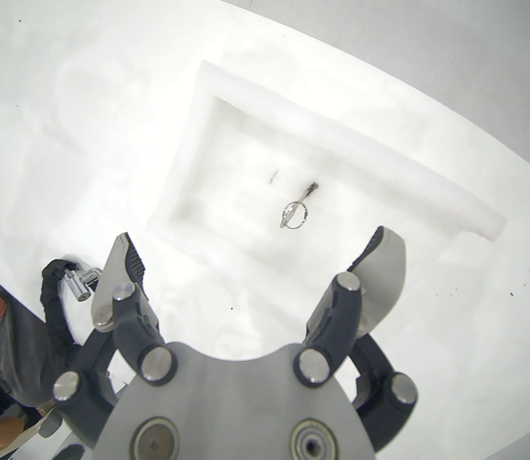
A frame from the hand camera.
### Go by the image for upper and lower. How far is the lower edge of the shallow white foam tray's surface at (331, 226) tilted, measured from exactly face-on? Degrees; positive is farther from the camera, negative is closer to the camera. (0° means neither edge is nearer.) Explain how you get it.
Normal (right, down, forward): (-0.23, 0.30, -0.92)
Result: 17

